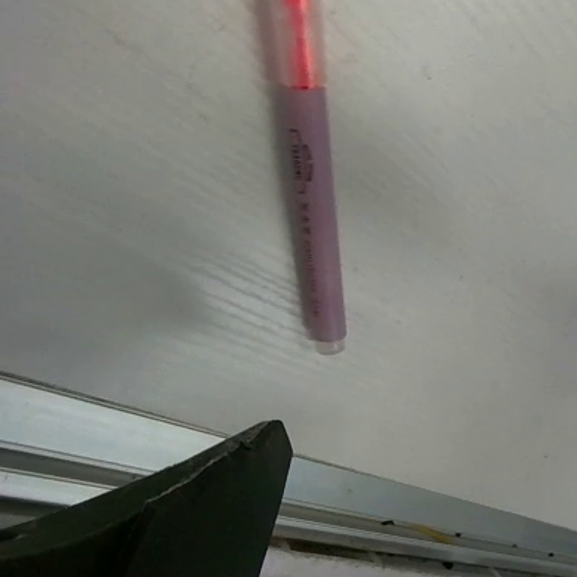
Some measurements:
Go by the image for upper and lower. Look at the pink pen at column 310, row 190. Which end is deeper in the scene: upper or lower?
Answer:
lower
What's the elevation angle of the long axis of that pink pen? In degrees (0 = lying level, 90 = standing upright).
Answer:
0°
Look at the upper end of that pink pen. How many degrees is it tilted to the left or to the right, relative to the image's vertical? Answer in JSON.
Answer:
{"direction": "left", "degrees": 6}
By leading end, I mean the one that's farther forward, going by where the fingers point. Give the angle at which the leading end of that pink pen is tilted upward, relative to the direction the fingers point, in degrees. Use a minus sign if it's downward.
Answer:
70
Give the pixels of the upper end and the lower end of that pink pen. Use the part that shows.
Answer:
column 290, row 0 and column 327, row 353
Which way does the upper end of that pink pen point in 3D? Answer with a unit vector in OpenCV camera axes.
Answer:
(-0.11, -0.91, -0.40)
